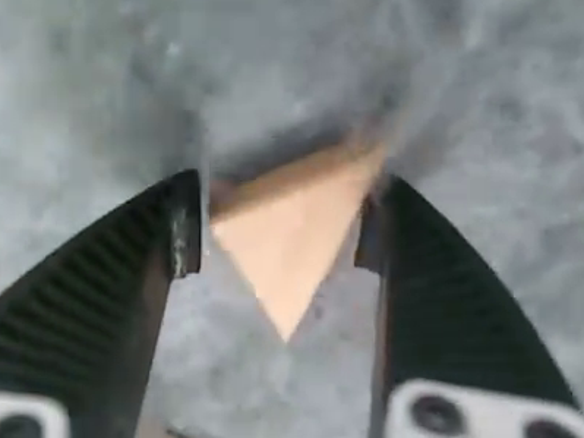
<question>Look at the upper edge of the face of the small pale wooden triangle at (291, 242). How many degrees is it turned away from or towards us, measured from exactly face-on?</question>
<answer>Towards us by 40 degrees</answer>
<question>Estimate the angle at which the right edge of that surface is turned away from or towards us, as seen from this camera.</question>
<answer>Away from us by 9 degrees</answer>
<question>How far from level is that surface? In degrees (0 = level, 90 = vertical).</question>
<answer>7 degrees</answer>
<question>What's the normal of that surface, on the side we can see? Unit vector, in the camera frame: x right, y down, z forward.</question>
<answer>[0.13, 0.62, -0.78]</answer>
